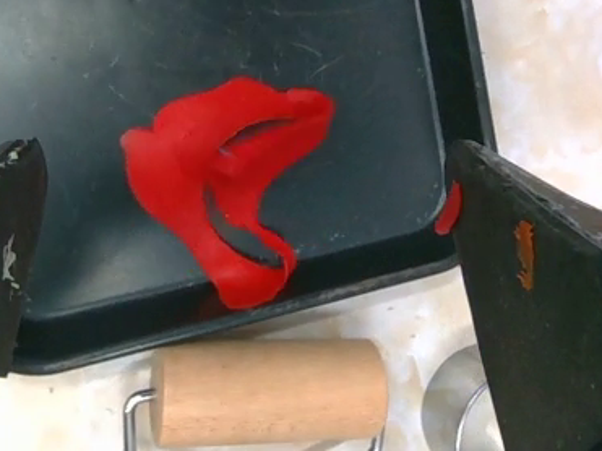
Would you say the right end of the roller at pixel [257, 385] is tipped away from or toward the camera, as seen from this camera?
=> away
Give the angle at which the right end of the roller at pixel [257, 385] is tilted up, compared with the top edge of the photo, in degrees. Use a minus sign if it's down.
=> 3
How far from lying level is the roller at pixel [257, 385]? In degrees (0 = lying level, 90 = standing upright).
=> 0°
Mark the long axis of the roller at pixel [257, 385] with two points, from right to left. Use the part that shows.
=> [387, 379] and [126, 391]
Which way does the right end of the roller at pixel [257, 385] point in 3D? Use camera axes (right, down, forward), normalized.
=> [0.95, 0.00, 0.30]
